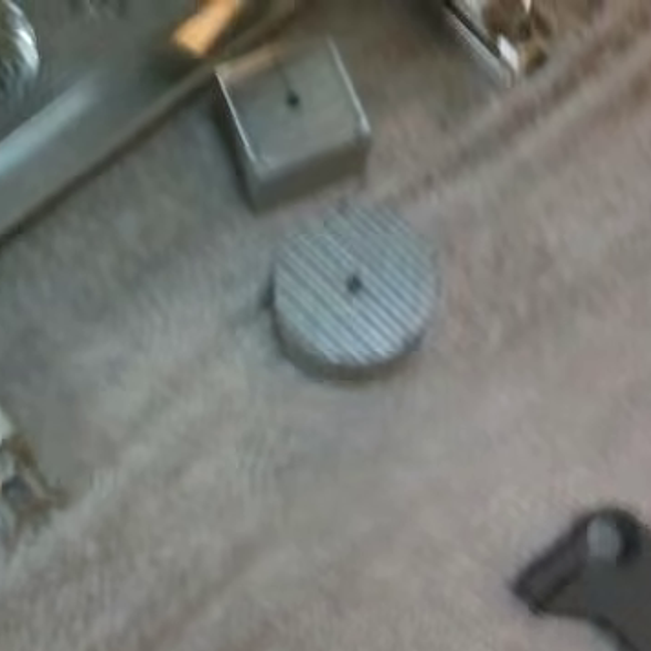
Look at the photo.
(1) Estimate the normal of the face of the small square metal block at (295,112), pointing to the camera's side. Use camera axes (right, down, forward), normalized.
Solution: (0.03, -0.29, -0.96)
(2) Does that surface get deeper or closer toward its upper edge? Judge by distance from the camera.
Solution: deeper
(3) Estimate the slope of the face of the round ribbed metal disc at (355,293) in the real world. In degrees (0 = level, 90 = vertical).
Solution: 3°
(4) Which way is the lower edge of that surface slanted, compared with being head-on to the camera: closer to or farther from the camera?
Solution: closer
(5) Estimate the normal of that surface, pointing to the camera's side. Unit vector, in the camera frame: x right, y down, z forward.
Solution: (-0.01, -0.33, -0.94)
